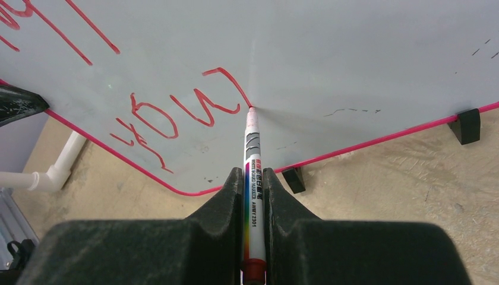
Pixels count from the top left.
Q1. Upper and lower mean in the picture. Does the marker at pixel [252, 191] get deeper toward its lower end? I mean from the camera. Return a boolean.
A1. False

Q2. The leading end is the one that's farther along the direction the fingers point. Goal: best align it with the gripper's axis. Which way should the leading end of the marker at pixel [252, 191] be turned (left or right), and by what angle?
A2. Turn it 1° right.

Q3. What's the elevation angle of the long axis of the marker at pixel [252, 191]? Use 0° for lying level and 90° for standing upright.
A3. 37°.

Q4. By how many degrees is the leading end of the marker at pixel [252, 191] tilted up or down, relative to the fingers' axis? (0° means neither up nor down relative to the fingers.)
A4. 15° down.

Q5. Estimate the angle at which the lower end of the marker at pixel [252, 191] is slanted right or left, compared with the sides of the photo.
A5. 0°.

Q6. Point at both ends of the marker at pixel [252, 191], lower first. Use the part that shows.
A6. [253, 284] and [252, 107]

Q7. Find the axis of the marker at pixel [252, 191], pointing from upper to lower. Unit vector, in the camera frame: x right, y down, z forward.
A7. [-0.01, 0.51, -0.86]

